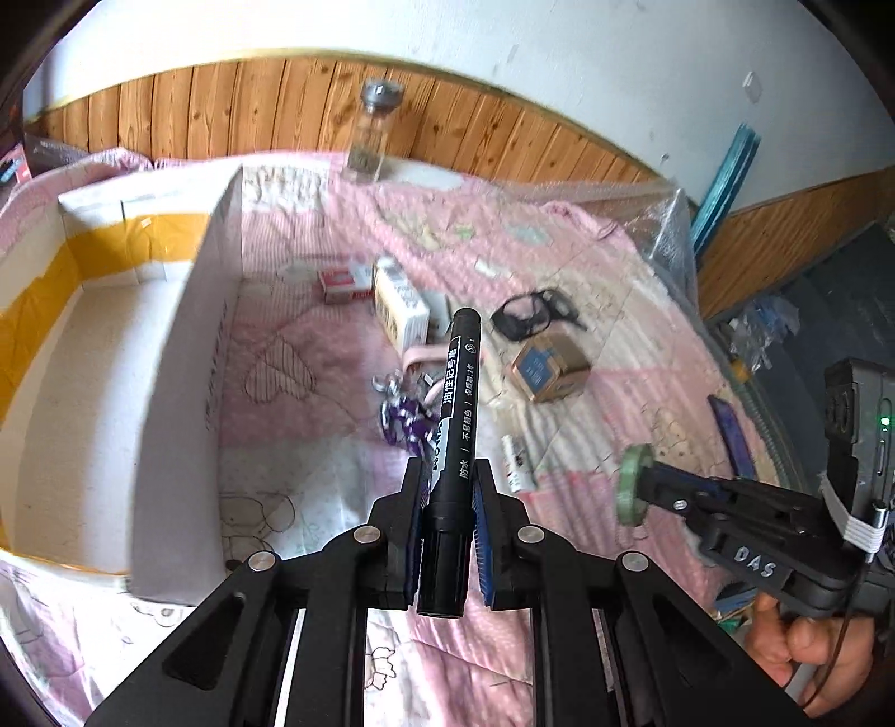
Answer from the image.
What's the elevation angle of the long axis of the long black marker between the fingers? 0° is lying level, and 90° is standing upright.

0 degrees

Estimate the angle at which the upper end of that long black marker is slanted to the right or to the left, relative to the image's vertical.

5 degrees right

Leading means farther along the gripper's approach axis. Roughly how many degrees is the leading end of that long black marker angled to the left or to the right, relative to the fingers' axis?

6 degrees right

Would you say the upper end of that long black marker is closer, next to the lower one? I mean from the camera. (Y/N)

N

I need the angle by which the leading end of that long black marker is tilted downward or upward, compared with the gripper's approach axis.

34 degrees up

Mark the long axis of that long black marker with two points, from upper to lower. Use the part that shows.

(466, 308) and (440, 616)

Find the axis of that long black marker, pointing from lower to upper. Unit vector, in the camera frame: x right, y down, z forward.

x=0.08, y=-0.73, z=0.68

